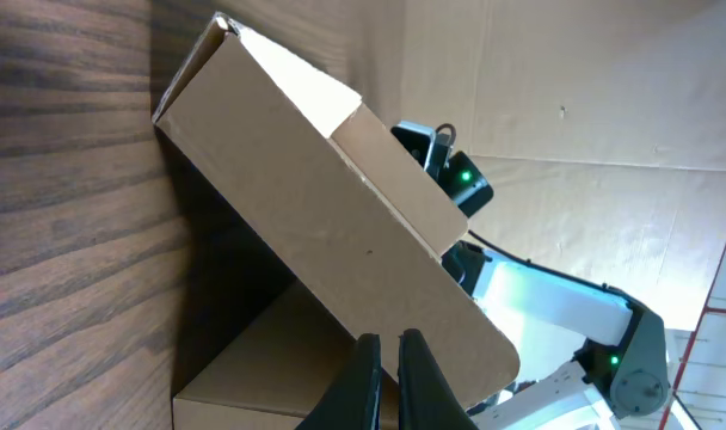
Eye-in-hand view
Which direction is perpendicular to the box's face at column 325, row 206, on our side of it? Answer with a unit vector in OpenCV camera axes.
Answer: [-0.20, 0.15, -0.97]
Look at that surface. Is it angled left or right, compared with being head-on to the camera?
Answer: left
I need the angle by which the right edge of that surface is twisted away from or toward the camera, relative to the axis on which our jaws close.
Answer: toward by 9°
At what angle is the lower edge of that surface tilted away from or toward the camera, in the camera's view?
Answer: away by 8°
